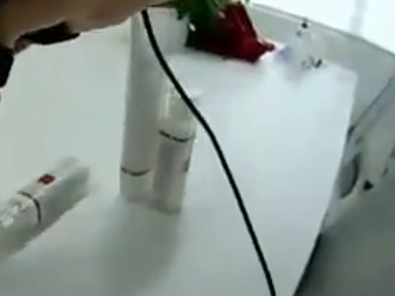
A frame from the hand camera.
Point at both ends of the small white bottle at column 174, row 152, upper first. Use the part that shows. column 182, row 93 and column 164, row 211
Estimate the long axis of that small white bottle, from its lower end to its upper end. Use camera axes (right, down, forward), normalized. [0.17, -0.90, -0.40]
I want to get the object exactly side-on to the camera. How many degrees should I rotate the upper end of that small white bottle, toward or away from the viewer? Turn it away from the viewer by 26 deg.
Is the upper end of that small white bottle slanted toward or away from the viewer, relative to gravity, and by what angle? Away by 2 deg.
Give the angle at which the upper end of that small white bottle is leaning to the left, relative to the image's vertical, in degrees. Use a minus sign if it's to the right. -8
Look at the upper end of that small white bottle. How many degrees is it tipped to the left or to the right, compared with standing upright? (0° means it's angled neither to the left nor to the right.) Left by 1 deg.
